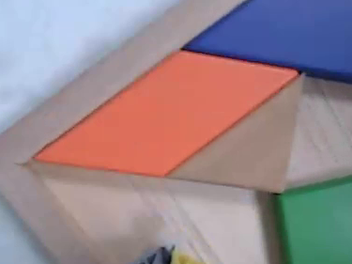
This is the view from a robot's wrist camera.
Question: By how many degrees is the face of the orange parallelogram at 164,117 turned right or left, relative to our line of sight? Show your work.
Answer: Normal (right, down, forward): (0.04, -0.03, -1.00)
Result: 1 deg right

